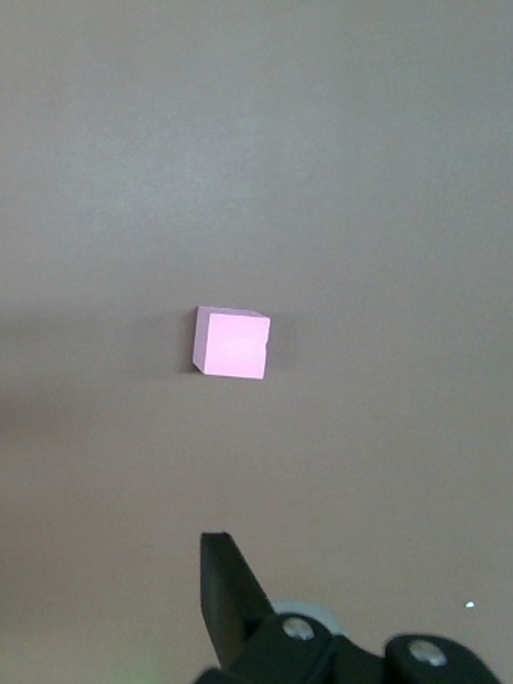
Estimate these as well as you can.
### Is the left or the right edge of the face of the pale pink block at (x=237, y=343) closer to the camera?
The left edge

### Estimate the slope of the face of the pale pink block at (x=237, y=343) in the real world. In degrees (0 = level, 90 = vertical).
2°

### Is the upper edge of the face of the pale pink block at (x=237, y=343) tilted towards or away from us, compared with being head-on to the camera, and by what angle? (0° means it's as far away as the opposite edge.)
Towards us by 10°

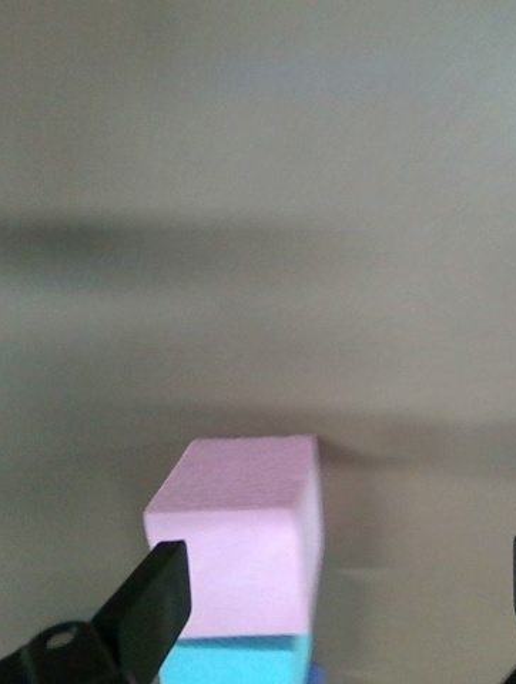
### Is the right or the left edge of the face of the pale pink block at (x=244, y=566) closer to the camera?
The right edge

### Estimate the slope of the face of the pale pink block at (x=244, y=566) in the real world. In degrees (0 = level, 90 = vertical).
5°

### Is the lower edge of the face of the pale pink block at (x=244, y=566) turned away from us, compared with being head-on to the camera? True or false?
True

